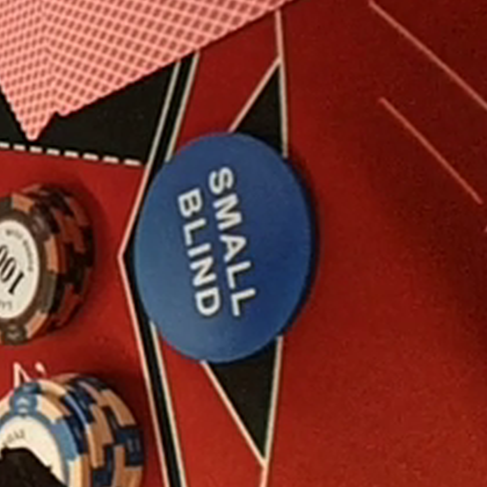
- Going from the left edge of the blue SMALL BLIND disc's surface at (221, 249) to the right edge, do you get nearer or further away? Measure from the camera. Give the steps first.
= Normal (right, down, forward): x=-0.56, y=-0.02, z=-0.83
Result: Nearer.
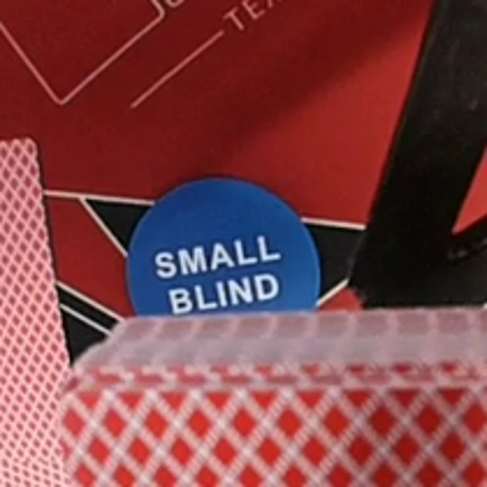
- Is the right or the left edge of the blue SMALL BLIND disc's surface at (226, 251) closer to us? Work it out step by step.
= Normal (right, down, forward): x=-0.13, y=0.17, z=-0.98
Result: Right.
